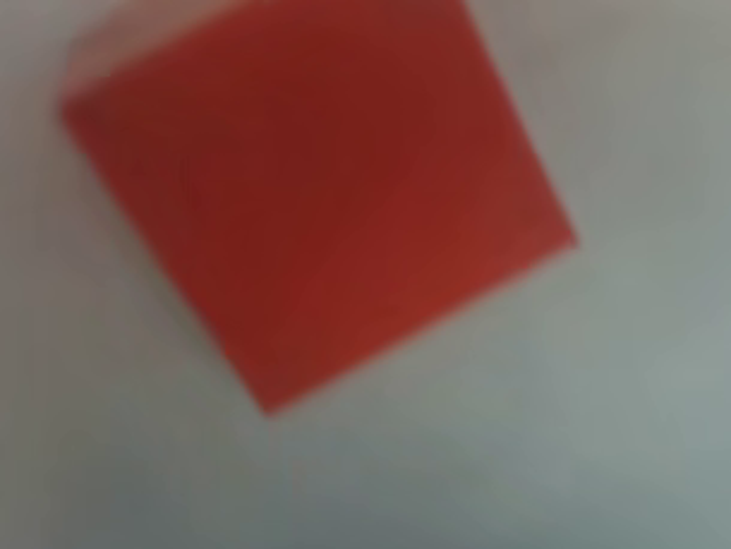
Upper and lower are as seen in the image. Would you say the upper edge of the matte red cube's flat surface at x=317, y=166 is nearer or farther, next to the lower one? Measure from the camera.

nearer

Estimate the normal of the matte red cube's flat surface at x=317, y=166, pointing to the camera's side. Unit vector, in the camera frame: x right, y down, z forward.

[0.07, 0.32, -0.95]

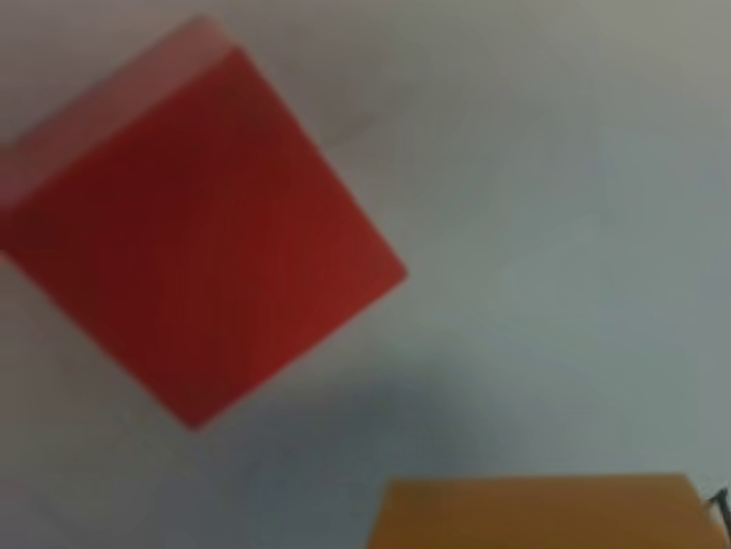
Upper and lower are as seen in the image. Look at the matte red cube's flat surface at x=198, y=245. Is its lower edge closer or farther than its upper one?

farther

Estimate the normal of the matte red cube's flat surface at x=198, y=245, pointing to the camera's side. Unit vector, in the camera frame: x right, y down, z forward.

[0.23, 0.33, -0.92]

